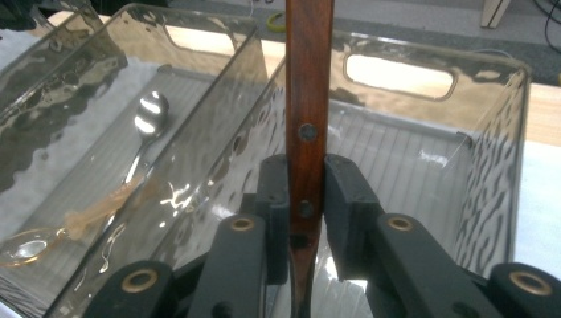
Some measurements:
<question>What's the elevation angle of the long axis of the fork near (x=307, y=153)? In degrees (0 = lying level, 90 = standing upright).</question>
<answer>45 degrees</answer>
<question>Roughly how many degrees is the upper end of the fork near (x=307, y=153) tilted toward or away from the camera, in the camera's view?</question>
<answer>Toward the camera by 16 degrees</answer>
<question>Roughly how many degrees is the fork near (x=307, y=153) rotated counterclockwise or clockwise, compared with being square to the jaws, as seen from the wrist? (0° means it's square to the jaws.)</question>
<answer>0 degrees</answer>
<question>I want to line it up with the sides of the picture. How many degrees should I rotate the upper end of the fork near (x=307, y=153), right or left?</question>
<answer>Turn it left by 2 degrees</answer>
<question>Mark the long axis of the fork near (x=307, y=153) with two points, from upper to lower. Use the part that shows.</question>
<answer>(x=311, y=0) and (x=302, y=302)</answer>
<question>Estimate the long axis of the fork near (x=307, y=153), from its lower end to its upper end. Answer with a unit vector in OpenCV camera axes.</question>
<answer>(0.01, -0.97, -0.23)</answer>
